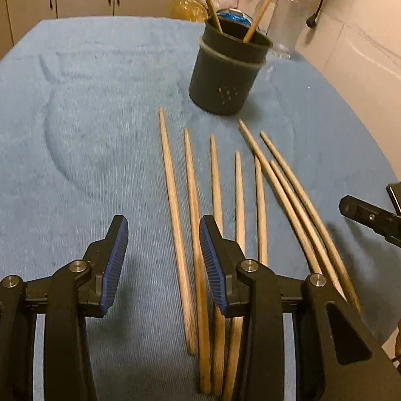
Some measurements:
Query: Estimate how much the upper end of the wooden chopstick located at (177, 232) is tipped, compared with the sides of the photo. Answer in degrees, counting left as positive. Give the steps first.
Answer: Ends: upper (160, 108); lower (193, 355)
Result: 8
